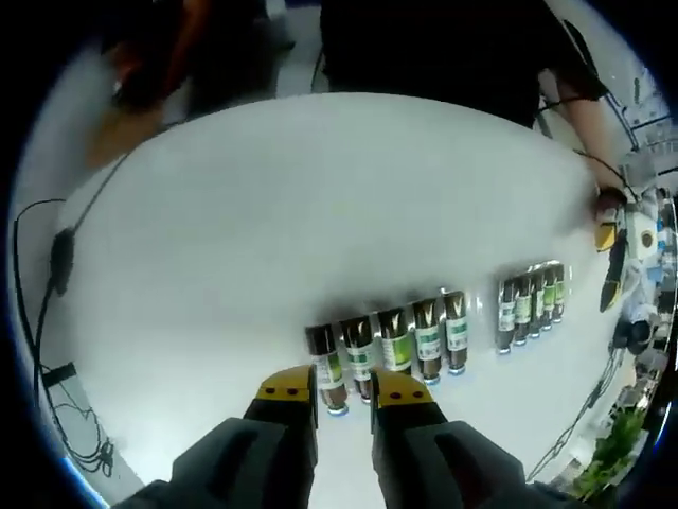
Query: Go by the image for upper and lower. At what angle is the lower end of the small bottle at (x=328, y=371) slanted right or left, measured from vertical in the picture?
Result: right by 12°
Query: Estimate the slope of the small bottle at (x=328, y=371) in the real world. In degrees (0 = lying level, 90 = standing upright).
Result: 2°
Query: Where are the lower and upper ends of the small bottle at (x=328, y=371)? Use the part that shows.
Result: (x=339, y=415) and (x=319, y=326)
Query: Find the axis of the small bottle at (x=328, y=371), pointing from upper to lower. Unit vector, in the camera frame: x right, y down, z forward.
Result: x=0.15, y=0.99, z=0.02
